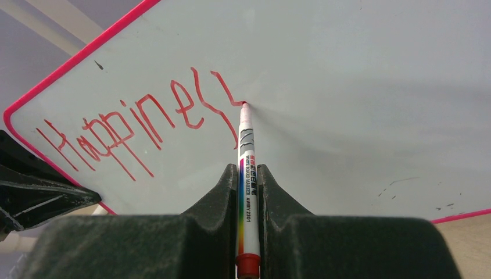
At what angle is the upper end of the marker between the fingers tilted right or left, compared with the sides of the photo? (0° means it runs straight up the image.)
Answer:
left by 1 degree
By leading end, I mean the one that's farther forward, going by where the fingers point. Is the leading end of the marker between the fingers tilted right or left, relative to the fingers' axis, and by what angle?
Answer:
left by 1 degree
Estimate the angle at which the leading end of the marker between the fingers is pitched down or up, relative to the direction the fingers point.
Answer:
down by 13 degrees
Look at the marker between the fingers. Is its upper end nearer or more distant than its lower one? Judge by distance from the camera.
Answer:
more distant
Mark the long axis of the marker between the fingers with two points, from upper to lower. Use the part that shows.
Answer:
x=246, y=103 and x=248, y=278
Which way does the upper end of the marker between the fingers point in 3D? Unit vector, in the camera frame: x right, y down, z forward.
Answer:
[0.00, -0.54, 0.84]
